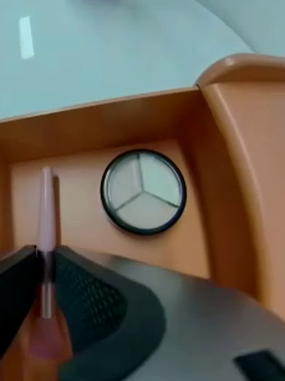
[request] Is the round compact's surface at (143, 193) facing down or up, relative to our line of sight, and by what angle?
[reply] 11 degrees up
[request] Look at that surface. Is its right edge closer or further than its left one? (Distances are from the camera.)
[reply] Further
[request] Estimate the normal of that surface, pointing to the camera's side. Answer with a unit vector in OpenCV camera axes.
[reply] x=0.24, y=-0.20, z=-0.95
